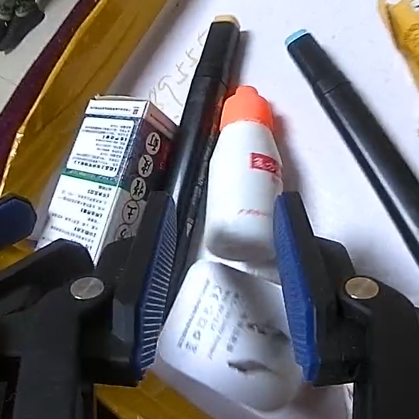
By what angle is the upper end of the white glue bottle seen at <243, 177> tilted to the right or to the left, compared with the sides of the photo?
2° right.
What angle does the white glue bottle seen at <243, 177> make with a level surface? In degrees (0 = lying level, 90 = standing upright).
14°.
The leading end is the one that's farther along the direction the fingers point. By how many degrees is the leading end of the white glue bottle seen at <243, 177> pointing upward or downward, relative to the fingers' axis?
31° up.
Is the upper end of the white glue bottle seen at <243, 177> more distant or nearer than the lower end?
More distant.
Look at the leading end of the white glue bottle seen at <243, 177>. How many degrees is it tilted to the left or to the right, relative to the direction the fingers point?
4° right.
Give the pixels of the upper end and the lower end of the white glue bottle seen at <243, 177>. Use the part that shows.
<246, 86> and <239, 268>
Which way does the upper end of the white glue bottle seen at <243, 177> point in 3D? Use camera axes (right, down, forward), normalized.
x=0.08, y=-0.87, z=0.49
